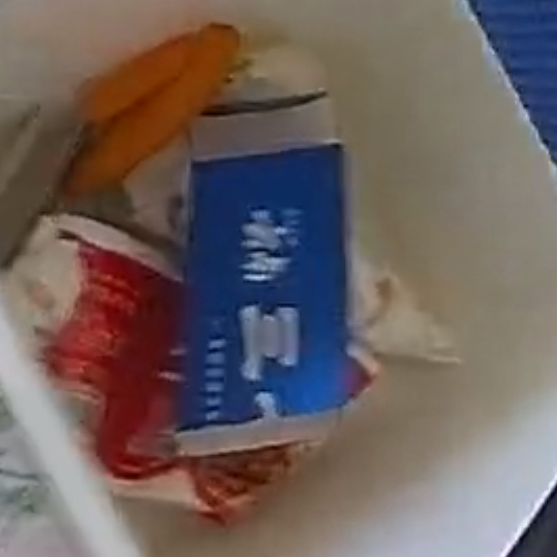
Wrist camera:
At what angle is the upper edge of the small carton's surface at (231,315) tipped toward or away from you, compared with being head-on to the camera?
Away from me by 12°.
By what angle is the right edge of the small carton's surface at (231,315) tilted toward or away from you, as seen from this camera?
Toward me by 3°.
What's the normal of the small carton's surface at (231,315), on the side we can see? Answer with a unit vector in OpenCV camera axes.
(-0.02, -0.23, -0.97)
